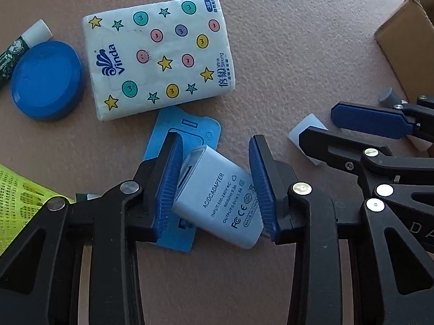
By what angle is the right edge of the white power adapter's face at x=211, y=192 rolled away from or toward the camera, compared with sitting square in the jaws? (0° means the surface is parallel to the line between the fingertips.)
away from the camera by 24°

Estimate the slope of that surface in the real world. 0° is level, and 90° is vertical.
14°

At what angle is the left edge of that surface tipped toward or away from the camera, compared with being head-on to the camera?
toward the camera by 24°

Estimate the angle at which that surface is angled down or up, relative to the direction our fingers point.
up by 36°

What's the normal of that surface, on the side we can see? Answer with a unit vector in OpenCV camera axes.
x=0.42, y=-0.01, z=-0.91

